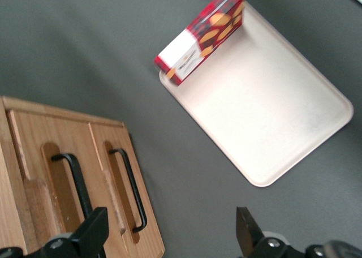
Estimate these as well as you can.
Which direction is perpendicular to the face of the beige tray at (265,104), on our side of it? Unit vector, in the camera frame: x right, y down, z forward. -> (-0.23, -0.04, -0.97)
